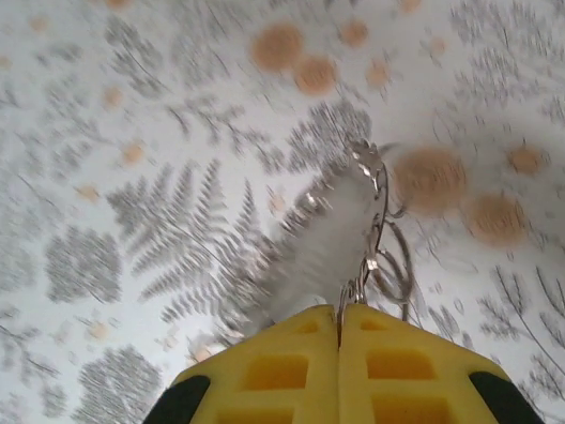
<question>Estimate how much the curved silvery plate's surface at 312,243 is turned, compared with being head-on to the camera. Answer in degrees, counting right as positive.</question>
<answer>-20</answer>
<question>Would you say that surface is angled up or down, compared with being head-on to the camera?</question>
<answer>up</answer>
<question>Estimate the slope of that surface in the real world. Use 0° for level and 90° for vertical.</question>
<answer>2°</answer>
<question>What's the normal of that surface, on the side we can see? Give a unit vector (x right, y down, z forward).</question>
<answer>x=-0.40, y=-0.25, z=-0.88</answer>
